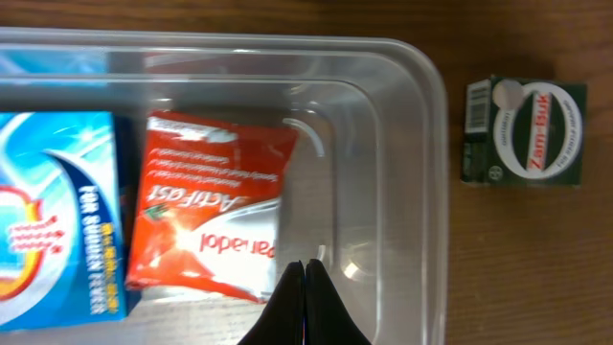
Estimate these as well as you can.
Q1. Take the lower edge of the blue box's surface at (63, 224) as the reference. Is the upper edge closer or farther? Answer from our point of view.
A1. closer

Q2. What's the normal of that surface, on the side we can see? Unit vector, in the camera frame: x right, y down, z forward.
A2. [0.15, 0.11, -0.98]

